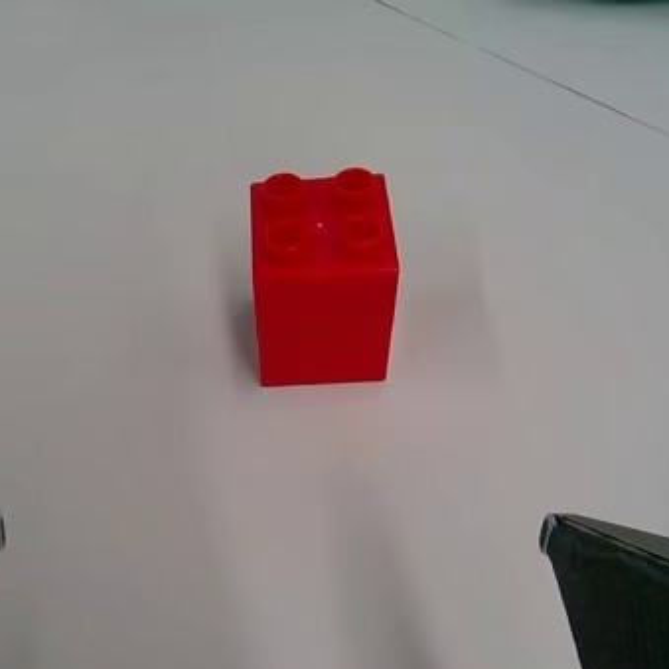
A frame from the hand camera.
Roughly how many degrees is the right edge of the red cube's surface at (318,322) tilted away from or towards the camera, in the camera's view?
away from the camera by 5 degrees
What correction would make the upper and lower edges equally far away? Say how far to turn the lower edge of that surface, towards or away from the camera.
turn it towards the camera by 46 degrees
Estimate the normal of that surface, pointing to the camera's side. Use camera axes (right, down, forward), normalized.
[0.07, 0.73, -0.68]
